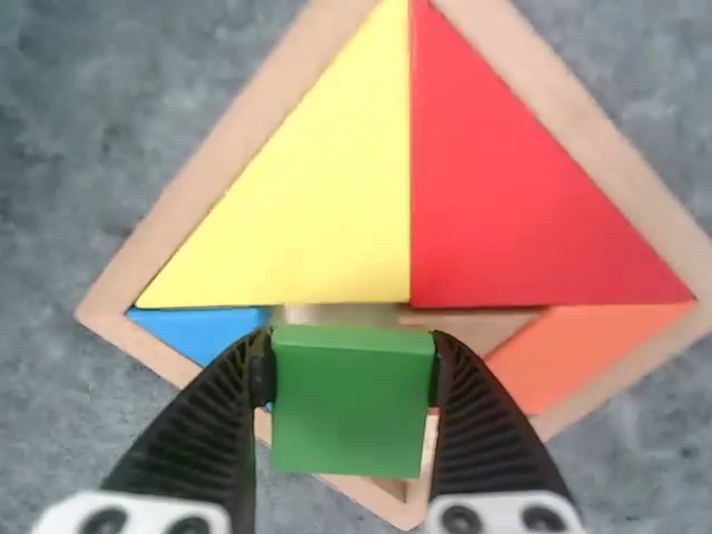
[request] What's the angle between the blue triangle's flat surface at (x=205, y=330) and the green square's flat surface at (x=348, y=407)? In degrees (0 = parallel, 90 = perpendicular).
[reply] 9°.
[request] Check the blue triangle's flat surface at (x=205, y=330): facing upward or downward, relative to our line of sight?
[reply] Down.
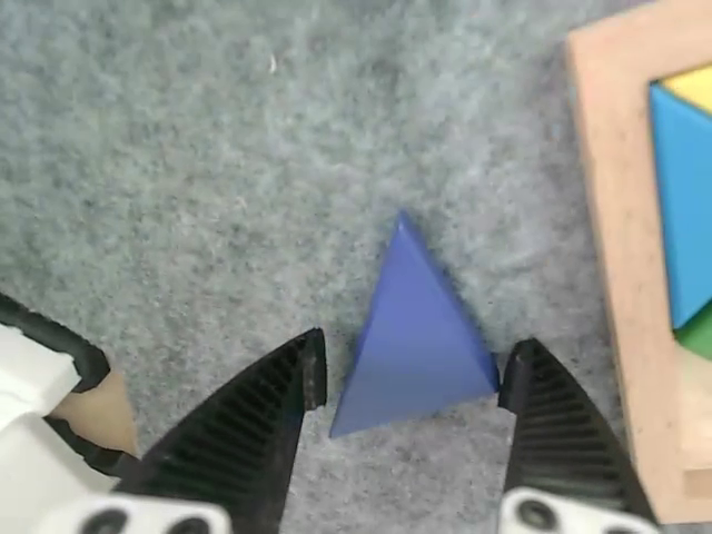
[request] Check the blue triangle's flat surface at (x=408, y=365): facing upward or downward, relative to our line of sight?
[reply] Down.
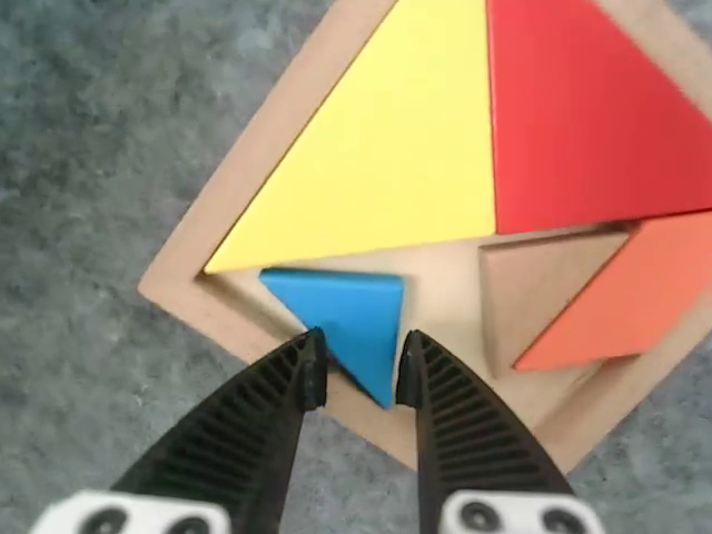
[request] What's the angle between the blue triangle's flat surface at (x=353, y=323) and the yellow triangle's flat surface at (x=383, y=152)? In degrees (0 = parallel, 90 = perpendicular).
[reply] 3°.
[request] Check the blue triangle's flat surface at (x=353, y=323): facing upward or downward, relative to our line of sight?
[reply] Down.
